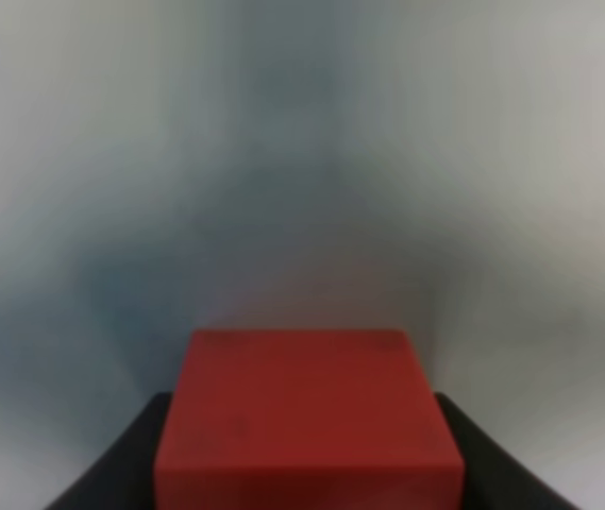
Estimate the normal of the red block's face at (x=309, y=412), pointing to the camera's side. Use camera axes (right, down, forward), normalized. [0.04, -0.89, -0.45]
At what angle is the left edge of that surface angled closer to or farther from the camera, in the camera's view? 4 deg closer.
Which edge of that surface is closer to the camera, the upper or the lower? Lower.
